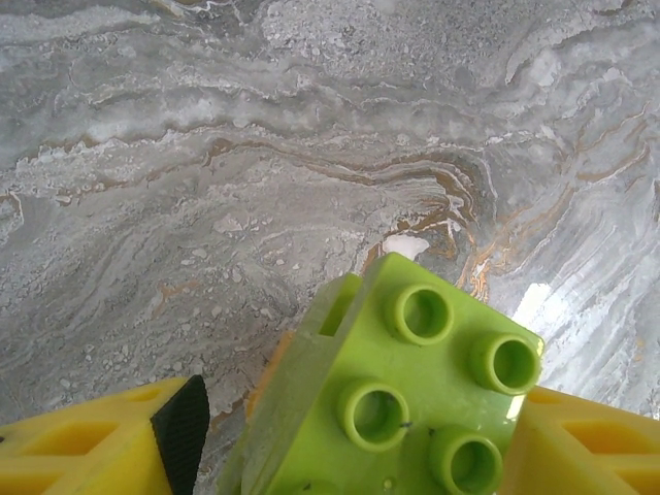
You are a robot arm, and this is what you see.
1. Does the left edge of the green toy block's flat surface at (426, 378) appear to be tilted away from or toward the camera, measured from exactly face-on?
toward
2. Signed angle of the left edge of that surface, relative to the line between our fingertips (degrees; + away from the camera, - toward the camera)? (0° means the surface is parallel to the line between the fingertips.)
-8
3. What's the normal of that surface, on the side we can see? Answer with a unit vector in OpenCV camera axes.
x=0.11, y=-0.09, z=-0.99
